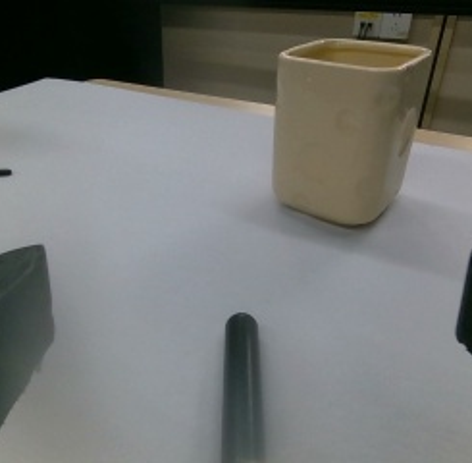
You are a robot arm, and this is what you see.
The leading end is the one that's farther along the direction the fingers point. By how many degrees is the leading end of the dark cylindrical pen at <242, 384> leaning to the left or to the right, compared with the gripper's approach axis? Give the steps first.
Ends: upper <242, 313>; lower <242, 462>
Axis, lower to upper (right, down, forward): x=0.01, y=-0.57, z=0.82
Fingers: x=-0.05, y=-0.31, z=0.95
Result: right by 3 deg
